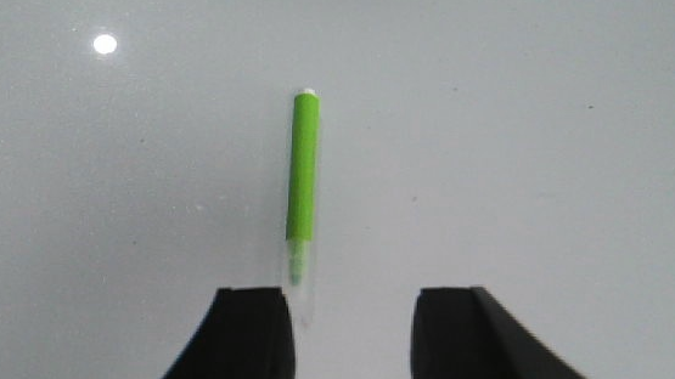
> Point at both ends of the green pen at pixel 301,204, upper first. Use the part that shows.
305,89 and 296,323
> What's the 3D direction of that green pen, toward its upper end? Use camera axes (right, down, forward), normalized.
(0.02, -0.97, 0.24)
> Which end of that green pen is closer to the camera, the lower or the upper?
lower
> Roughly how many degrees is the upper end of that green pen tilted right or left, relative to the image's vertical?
2 degrees right
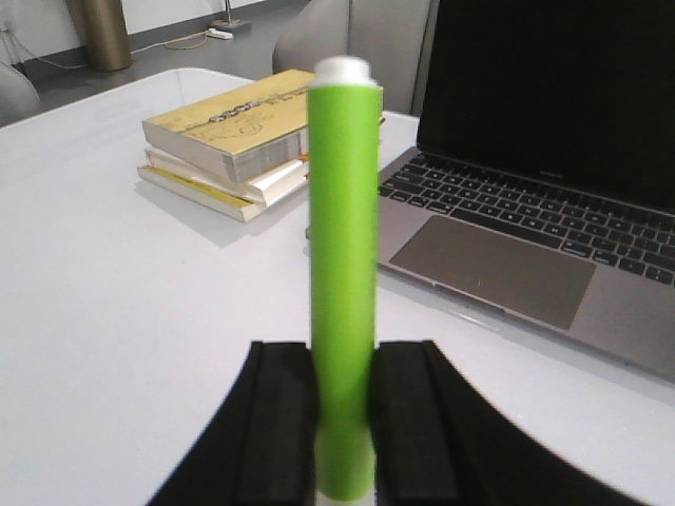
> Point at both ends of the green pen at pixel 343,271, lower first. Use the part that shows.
345,500 and 341,56
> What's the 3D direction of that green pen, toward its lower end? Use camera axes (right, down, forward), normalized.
(0.01, 0.96, 0.29)
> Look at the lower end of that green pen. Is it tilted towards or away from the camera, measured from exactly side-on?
away
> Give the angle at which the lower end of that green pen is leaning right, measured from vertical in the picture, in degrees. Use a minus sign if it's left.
0
